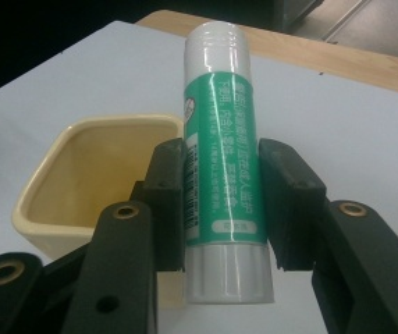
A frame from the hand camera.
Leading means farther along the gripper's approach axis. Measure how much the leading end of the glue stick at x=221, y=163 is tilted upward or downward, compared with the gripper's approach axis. Up by 50°.
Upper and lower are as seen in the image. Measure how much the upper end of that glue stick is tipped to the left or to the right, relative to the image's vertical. Left by 3°.
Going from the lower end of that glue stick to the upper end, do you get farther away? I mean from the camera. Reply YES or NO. YES
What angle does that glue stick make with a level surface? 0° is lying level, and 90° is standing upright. 18°.
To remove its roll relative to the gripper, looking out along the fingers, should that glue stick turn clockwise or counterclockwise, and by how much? Turn it CW by 2°.
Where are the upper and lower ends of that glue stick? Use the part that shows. x=213, y=22 and x=228, y=303
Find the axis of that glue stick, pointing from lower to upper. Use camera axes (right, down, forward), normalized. [-0.02, -0.92, 0.40]
